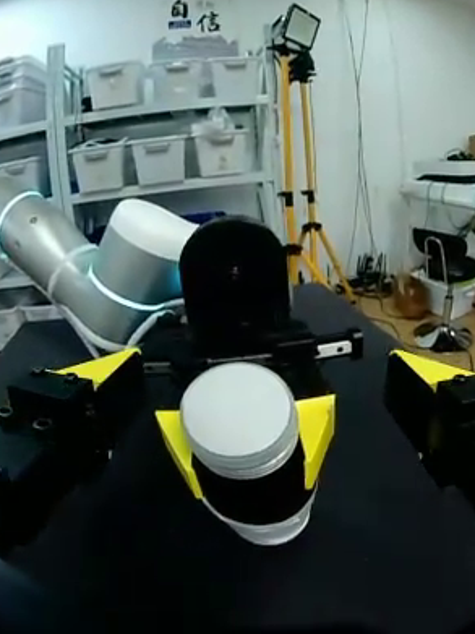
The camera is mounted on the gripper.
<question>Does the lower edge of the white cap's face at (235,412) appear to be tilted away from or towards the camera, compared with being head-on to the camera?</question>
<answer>Towards</answer>
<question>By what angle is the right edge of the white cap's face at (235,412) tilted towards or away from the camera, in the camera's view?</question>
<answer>8 degrees towards</answer>
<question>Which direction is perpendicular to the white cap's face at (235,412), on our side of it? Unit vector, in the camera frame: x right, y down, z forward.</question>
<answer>x=-0.12, y=-0.56, z=-0.82</answer>
